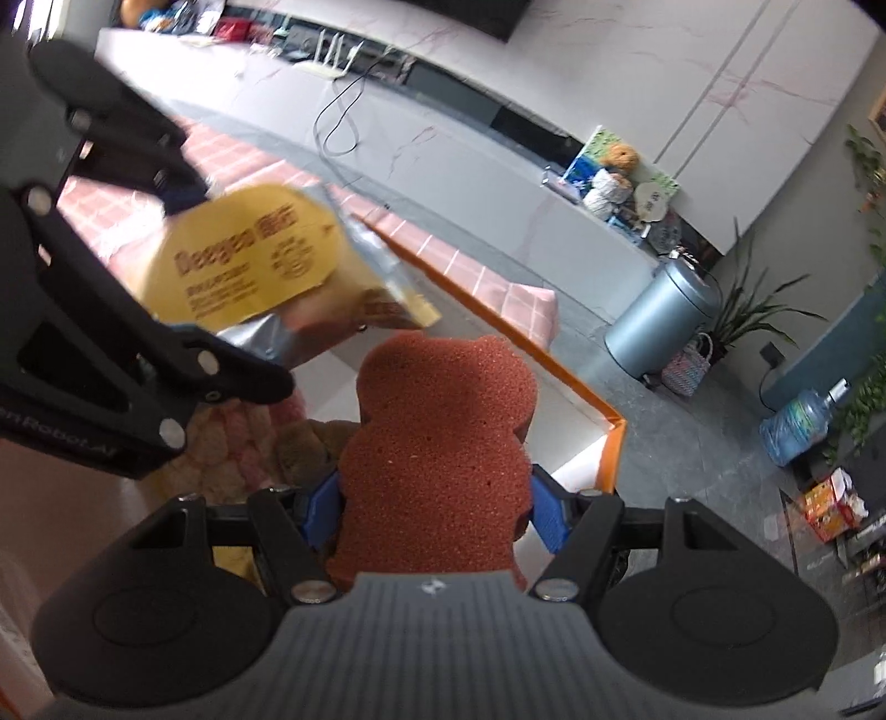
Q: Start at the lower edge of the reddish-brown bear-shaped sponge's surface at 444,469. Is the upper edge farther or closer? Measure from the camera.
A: farther
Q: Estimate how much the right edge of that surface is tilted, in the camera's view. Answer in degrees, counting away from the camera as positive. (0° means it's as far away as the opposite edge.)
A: 3
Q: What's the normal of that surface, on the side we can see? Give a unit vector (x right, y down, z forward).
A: [0.05, -0.69, -0.72]
